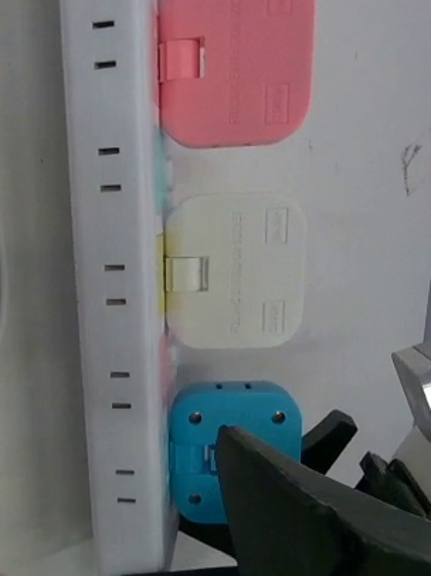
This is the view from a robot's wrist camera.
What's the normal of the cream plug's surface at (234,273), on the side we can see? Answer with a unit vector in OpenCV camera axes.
x=0.11, y=0.12, z=-0.99
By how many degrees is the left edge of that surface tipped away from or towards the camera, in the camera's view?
Towards by 8°
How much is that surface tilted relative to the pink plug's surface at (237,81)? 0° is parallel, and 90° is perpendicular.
5°
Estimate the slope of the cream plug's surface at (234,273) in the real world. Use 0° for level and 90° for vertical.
47°
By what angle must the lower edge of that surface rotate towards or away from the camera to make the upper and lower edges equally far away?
Turn it towards the camera by 6°
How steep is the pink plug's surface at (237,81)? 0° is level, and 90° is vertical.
44°
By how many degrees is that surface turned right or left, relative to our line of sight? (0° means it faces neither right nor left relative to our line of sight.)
Right by 11°
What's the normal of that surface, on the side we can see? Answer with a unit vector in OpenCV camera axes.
x=0.16, y=0.18, z=-0.97
